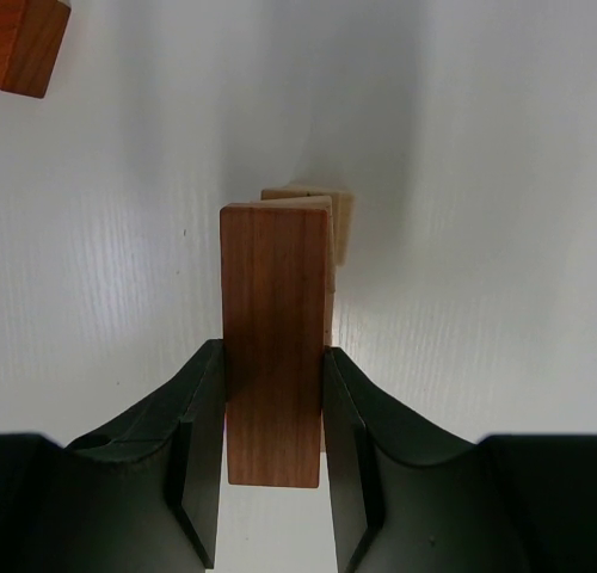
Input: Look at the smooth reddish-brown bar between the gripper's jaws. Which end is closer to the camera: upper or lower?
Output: Upper
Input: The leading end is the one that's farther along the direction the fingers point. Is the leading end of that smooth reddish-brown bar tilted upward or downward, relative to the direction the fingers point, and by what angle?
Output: Up by 56°
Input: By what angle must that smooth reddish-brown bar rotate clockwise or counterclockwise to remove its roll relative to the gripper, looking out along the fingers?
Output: Turn it CW by 1°
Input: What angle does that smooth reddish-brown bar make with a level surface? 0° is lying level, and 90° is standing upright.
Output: 1°
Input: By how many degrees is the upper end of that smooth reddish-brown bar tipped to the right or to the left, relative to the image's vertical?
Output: Left by 1°
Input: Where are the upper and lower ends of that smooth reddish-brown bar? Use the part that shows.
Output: column 270, row 204 and column 277, row 488
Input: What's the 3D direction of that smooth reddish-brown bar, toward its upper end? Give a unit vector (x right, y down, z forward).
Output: (-0.01, -0.97, -0.25)
